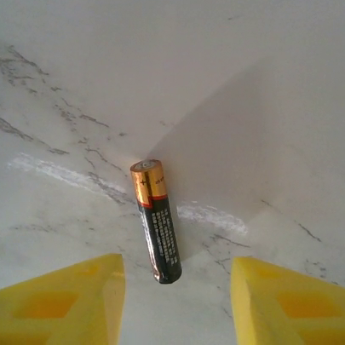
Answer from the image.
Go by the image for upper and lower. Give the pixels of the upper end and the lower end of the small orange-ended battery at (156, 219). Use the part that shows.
(142, 160) and (170, 283)
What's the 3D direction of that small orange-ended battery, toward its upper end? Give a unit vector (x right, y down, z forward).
[-0.18, -0.91, -0.38]
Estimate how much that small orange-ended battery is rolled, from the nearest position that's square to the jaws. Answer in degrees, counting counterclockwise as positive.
10
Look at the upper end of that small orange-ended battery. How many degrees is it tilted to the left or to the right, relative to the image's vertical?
to the left by 13 degrees
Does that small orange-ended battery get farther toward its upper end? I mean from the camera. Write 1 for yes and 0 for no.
0
